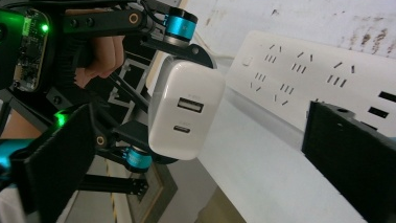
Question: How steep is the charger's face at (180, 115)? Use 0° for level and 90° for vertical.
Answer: 68 deg

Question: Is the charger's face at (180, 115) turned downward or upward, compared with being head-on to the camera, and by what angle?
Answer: 18 deg down

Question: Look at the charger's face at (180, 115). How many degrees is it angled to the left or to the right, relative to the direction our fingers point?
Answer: 3 deg right

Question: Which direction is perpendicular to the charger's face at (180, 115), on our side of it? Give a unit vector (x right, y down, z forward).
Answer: x=0.15, y=0.30, z=-0.94

